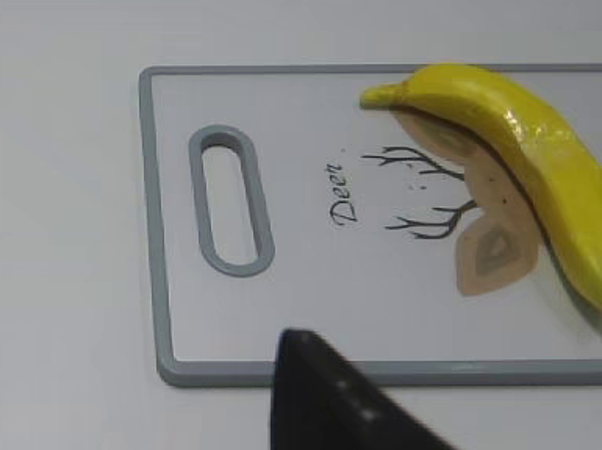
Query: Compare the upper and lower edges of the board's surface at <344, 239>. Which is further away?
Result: upper
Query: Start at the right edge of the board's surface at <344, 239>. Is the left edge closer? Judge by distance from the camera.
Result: yes
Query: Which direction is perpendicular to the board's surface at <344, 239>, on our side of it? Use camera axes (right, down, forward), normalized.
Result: [0.18, -0.61, -0.77]
